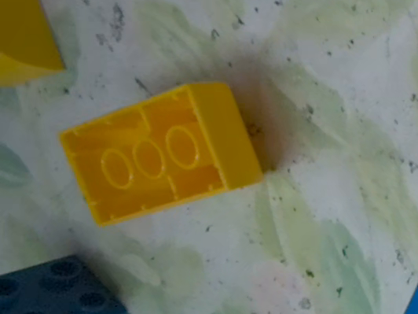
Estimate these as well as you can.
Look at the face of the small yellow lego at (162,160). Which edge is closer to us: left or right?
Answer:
right
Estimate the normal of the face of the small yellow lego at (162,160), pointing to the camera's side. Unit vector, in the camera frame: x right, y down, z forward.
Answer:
x=-0.83, y=0.20, z=-0.52
